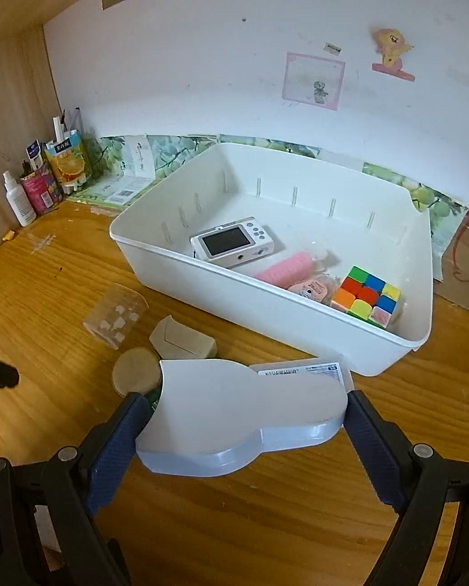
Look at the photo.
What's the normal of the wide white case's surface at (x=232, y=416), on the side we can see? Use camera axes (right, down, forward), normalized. x=-0.06, y=-0.84, z=-0.54
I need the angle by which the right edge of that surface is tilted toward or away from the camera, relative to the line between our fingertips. toward by 2 degrees
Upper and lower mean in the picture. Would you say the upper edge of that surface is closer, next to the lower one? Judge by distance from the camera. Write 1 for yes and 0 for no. 0
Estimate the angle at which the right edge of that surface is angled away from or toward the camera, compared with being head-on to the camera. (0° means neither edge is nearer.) toward by 5 degrees
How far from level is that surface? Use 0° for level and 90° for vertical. 19 degrees
